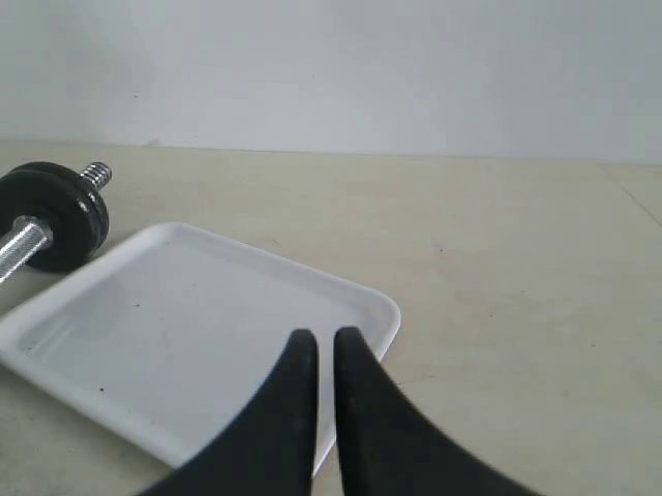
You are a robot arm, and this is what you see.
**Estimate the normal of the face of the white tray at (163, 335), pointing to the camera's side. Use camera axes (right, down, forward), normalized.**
(0.03, -0.83, -0.55)

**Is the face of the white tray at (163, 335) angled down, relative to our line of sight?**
No

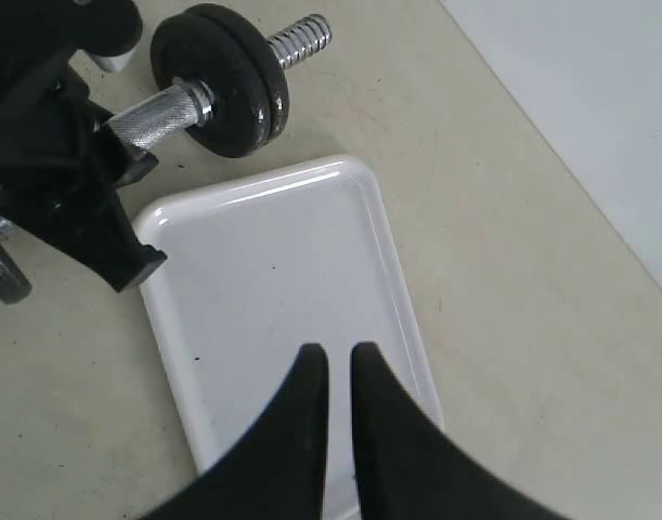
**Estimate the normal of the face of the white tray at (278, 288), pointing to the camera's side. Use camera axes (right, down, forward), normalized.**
(0.47, -0.05, -0.88)

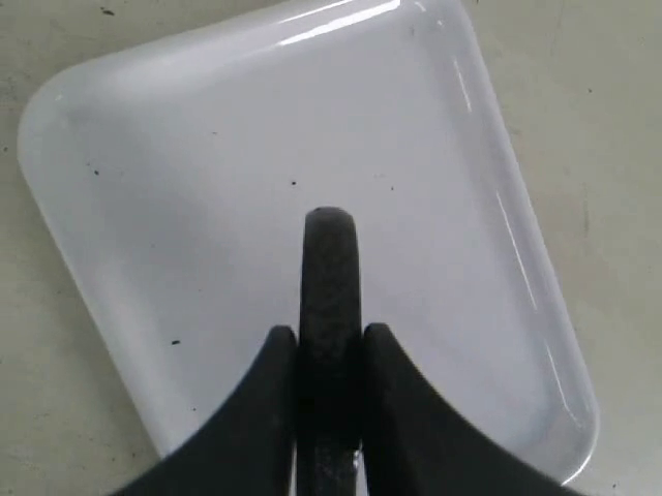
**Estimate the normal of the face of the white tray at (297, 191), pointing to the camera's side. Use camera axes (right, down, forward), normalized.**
(0.32, 0.06, -0.94)

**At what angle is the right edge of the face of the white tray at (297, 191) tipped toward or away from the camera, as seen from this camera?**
Away by 15 degrees

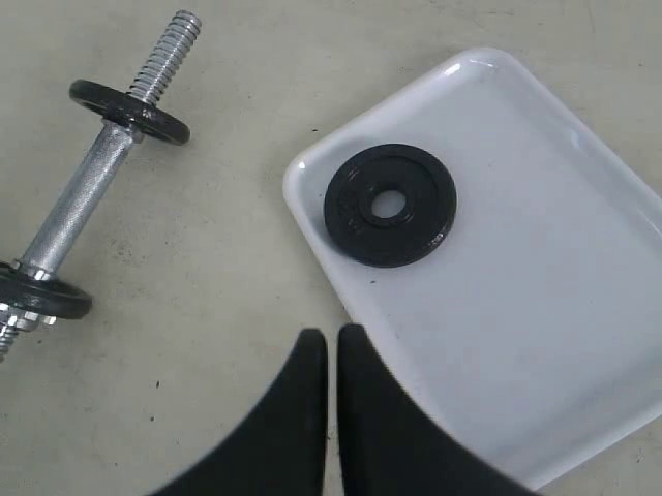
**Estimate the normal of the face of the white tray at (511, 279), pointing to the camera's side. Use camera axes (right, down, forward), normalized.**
(-0.26, -0.35, -0.90)

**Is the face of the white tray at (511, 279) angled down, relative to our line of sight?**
No

